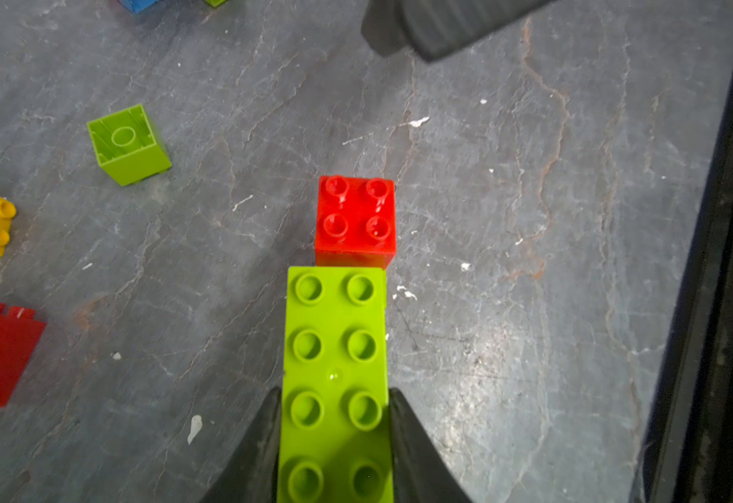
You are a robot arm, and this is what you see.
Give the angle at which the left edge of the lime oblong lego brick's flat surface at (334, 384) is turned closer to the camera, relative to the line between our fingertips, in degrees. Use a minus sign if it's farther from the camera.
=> 2
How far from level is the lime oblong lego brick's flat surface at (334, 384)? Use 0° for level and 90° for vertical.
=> 1 deg
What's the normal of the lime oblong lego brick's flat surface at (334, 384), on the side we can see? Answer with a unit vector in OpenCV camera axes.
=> [0.14, -0.33, -0.94]
